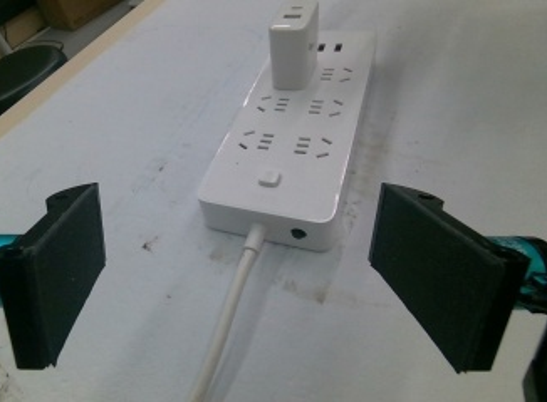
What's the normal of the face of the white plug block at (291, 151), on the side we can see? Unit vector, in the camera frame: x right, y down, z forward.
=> (-0.07, -0.64, -0.77)
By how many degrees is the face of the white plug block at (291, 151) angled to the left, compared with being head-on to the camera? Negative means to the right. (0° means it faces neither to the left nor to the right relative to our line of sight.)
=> 4
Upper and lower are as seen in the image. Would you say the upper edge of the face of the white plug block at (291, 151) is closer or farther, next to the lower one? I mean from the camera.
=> farther
